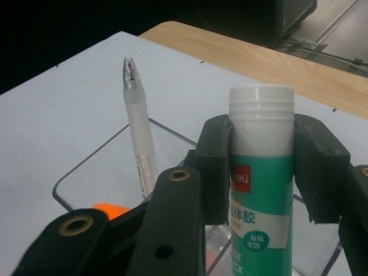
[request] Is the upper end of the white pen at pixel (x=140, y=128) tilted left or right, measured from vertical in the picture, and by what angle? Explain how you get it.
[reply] Ends: upper (x=127, y=57); lower (x=152, y=195)
Result: 10 deg left
